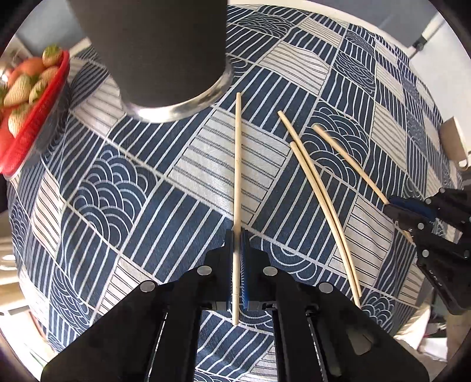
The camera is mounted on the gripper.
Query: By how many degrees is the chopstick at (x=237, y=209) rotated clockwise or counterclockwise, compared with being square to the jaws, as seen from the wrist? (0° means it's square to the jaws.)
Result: 1 degree clockwise.
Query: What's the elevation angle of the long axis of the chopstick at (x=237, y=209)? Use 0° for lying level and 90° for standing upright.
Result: 1 degree.
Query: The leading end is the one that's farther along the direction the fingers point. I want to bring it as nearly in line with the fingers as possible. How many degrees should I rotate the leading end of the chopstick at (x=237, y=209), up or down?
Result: Turn it 64 degrees down.
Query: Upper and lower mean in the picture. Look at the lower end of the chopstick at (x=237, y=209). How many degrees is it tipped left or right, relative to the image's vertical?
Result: 1 degree left.
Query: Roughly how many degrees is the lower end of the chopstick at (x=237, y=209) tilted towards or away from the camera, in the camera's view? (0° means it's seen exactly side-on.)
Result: 7 degrees towards.
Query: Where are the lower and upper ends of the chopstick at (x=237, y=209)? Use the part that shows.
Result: (x=235, y=325) and (x=238, y=92)
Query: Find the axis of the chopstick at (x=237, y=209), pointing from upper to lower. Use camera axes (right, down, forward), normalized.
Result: x=-0.01, y=0.98, z=-0.18
